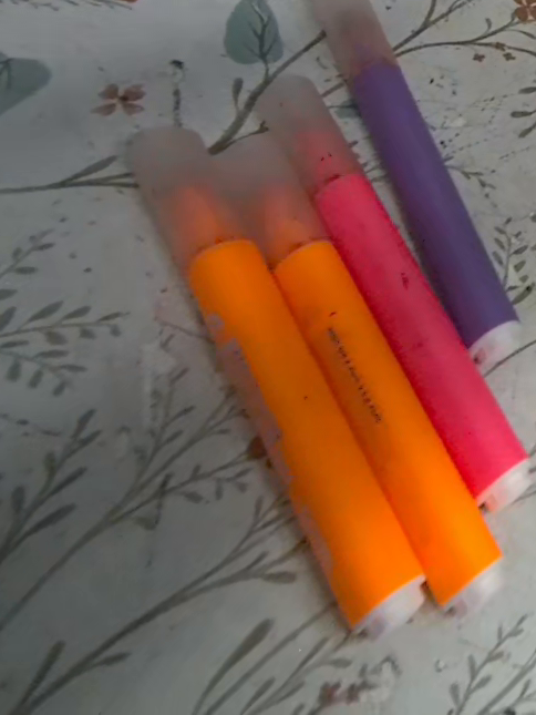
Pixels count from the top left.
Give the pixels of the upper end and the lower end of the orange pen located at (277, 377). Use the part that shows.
(153, 128) and (401, 624)
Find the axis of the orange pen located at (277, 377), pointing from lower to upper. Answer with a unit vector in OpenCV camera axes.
(-0.43, -0.84, 0.32)
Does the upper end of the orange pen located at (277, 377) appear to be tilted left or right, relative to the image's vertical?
Left.
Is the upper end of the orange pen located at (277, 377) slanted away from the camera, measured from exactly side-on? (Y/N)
Y
